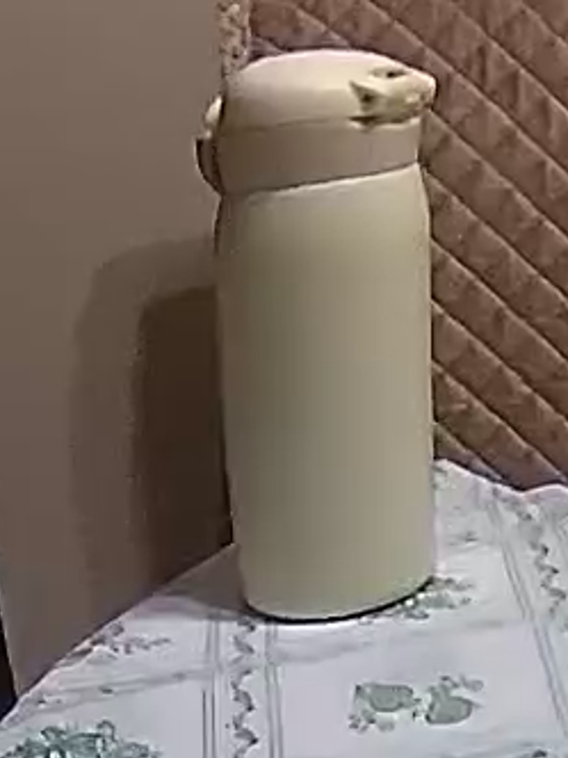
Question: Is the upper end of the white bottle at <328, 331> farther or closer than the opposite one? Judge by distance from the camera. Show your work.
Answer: Ends: upper <328, 47>; lower <343, 620>
Axis, lower to upper (right, down, forward): [-0.10, -0.96, -0.25]
Result: Closer.

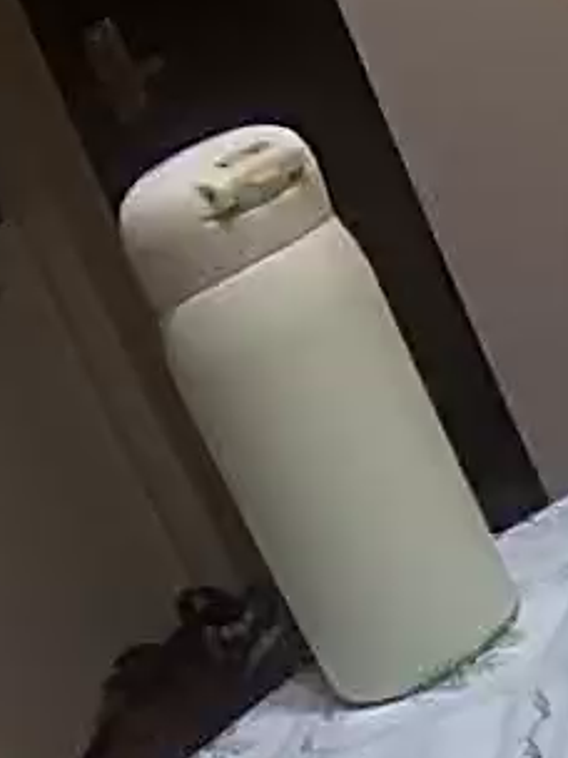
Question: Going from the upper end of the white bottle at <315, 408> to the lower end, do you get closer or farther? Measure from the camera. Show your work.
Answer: Ends: lower <440, 675>; upper <198, 142>
Axis, upper to lower (right, down, forward): [0.44, 0.89, 0.16]
Result: Farther.

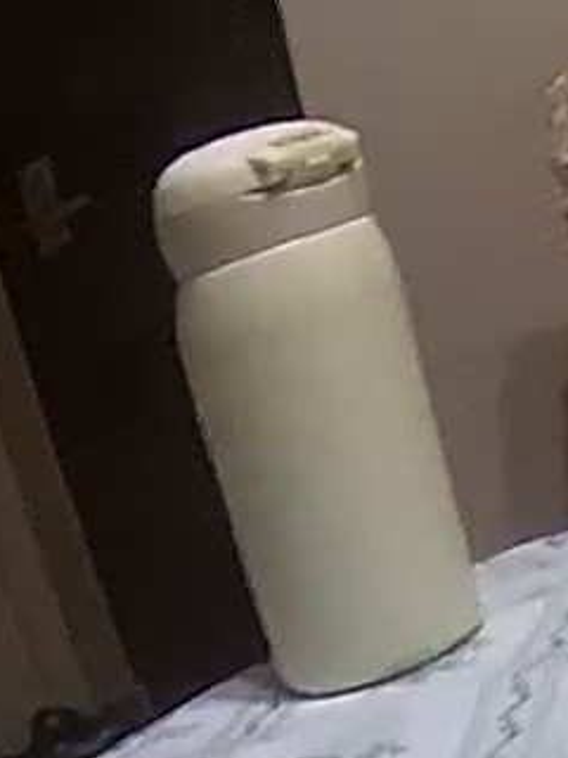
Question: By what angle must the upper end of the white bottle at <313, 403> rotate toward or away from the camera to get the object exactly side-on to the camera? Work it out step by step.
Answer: Ends: upper <243, 131>; lower <393, 678>
Axis, lower to upper (right, down, forward): [-0.30, -0.95, -0.10]
Result: Turn it away from the camera by 7°.

